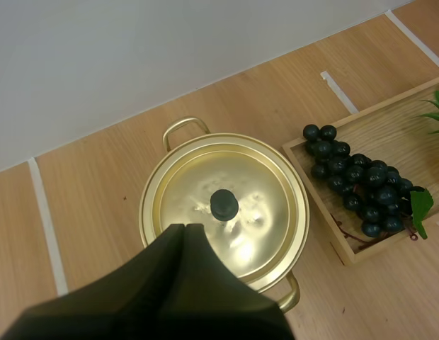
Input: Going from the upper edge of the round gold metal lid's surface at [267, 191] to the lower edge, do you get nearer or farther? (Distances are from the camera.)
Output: Nearer
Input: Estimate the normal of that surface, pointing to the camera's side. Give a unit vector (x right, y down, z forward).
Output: (-0.03, -0.39, -0.92)
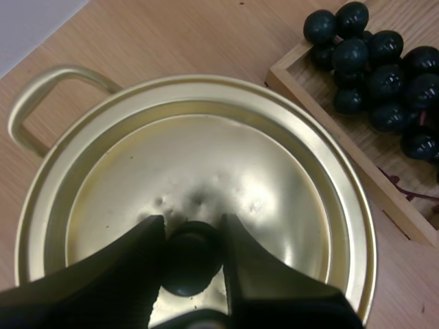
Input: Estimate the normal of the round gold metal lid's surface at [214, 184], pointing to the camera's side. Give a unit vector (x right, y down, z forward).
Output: (-0.06, -0.06, -1.00)
